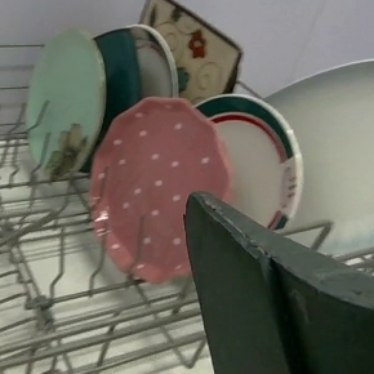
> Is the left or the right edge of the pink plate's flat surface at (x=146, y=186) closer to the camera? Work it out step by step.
Normal (right, down, forward): (-0.59, -0.07, -0.81)
Result: right
